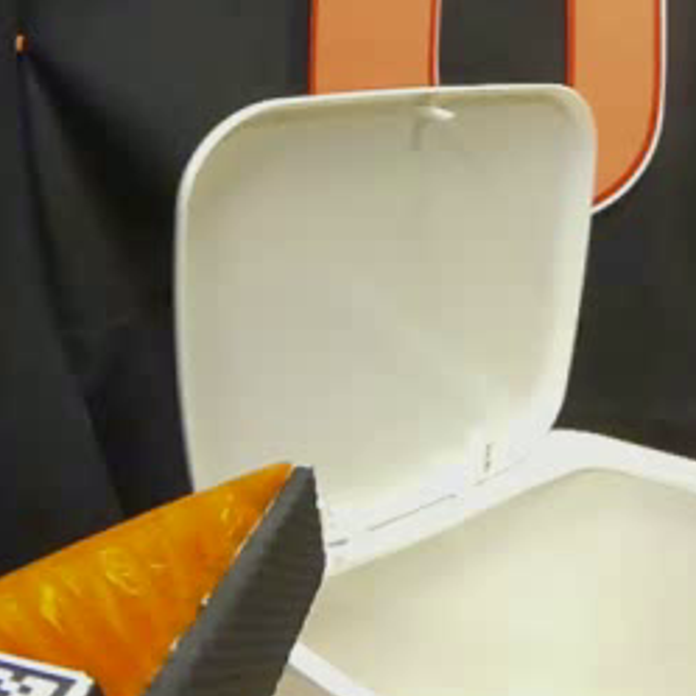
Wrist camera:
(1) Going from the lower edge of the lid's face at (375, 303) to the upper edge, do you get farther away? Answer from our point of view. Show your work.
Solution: Normal (right, down, forward): (0.67, 0.37, -0.65)
Result: no
